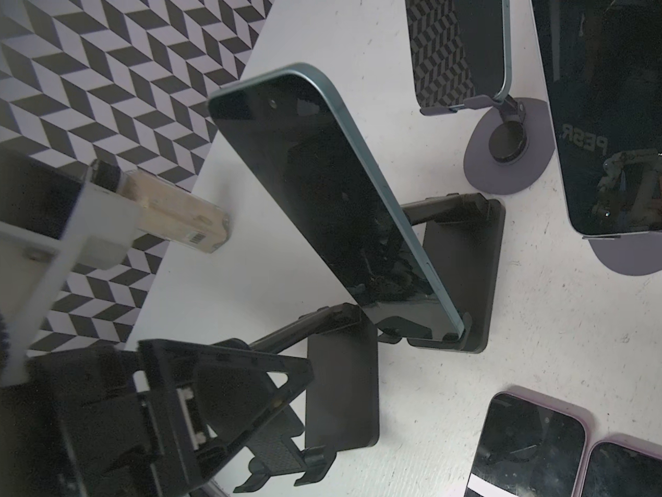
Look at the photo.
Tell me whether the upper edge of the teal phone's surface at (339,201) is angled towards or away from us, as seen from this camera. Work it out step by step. Normal (right, down, forward): x=-0.53, y=0.66, z=-0.54
Result: Towards.
